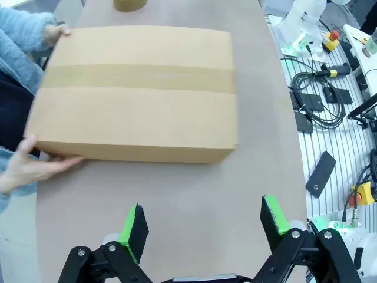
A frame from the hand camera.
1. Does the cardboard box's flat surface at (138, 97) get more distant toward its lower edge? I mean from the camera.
no
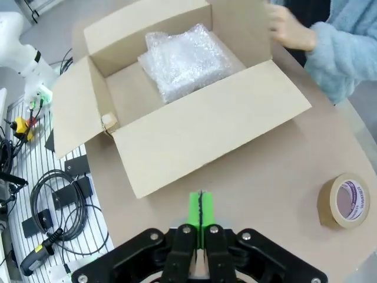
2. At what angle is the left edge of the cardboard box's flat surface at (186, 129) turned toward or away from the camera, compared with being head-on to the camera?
8° away from the camera
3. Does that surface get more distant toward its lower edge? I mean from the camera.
no
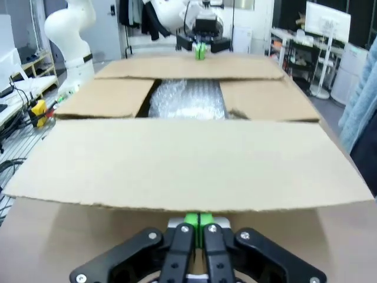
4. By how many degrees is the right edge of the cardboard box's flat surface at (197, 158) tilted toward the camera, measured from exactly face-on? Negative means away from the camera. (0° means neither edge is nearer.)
-3
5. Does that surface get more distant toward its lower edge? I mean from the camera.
no
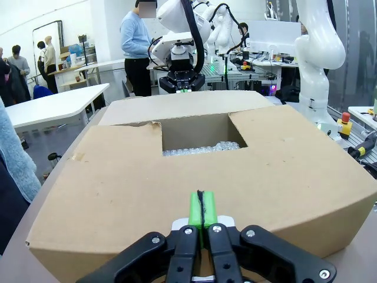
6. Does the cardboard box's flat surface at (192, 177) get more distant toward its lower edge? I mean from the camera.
no
